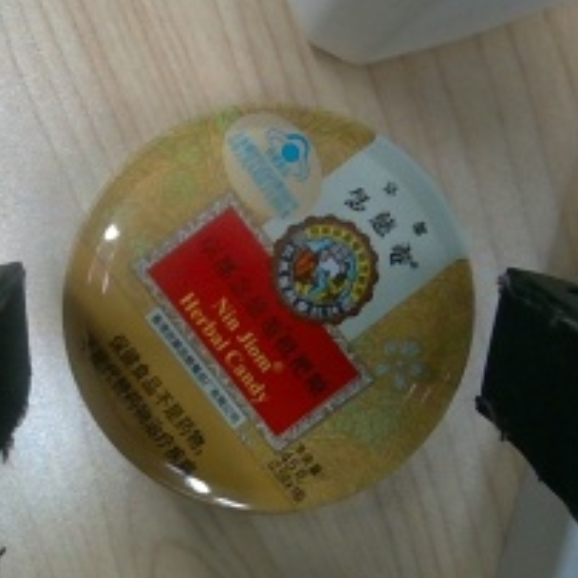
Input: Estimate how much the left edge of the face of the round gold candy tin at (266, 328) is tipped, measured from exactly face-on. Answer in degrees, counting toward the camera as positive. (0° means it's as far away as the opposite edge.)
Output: 7
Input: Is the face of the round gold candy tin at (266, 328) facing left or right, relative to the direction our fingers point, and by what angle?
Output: 1 degree right
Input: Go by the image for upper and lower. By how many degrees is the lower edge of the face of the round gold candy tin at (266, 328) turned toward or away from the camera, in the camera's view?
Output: 9 degrees away
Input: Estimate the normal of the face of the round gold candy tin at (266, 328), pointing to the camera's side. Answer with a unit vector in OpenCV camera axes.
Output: [0.16, 0.09, -0.98]
